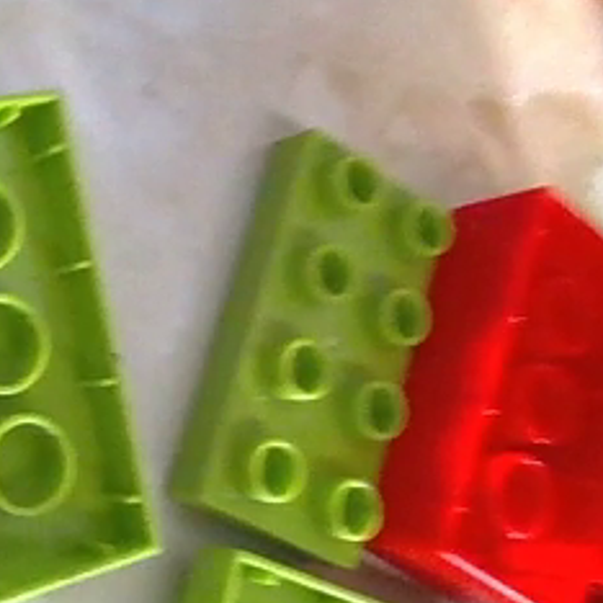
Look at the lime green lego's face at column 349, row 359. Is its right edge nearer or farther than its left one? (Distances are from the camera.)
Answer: Farther
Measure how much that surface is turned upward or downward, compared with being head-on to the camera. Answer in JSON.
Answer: {"direction": "up", "degrees": 8}
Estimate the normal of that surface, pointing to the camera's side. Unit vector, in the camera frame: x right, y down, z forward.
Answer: (0.63, -0.16, -0.76)
